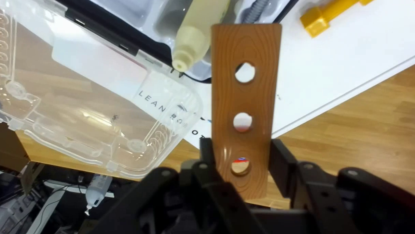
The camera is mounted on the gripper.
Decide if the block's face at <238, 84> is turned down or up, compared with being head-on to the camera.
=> down
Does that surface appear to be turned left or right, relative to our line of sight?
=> right
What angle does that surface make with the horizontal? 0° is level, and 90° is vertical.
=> 25°
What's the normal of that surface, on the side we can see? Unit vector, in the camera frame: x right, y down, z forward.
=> x=0.08, y=0.33, z=-0.94
